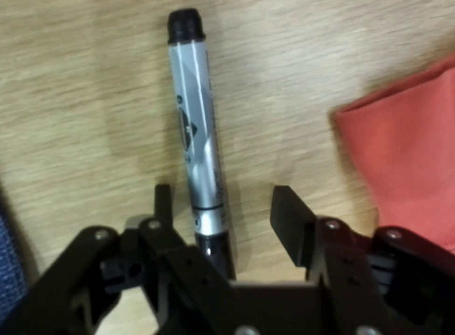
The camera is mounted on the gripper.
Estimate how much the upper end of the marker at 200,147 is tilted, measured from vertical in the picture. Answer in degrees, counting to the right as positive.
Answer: -8
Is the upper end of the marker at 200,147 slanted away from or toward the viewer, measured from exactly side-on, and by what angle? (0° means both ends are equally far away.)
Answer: 17 degrees toward
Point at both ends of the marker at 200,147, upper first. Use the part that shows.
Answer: 181,9 and 218,280
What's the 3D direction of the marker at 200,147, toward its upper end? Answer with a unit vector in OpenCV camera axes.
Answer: [-0.11, -0.94, -0.32]
